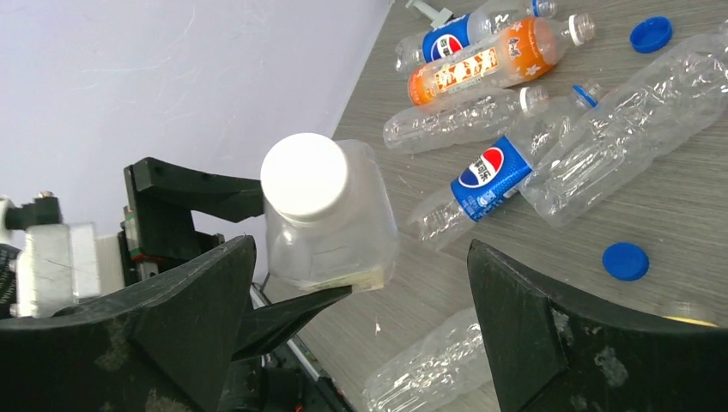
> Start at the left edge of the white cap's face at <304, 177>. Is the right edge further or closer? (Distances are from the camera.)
Closer.
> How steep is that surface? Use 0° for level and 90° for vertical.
41 degrees.
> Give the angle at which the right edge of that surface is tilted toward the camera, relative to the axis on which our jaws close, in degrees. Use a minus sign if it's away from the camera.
7
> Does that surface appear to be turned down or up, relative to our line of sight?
Up.
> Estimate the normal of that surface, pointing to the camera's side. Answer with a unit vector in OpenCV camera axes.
[-0.13, -0.21, -0.97]
